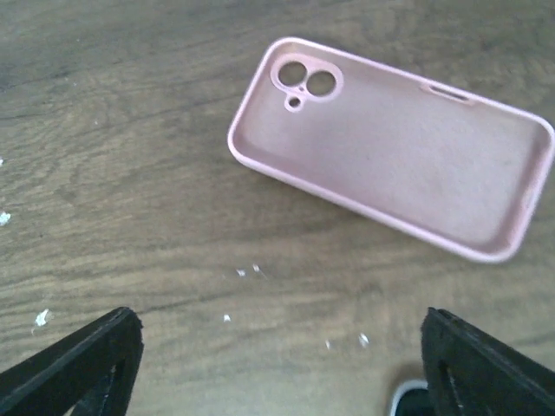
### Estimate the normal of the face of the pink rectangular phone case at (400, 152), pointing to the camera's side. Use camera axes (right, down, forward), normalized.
x=-0.14, y=-0.16, z=-0.98

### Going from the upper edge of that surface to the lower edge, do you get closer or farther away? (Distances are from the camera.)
Closer.

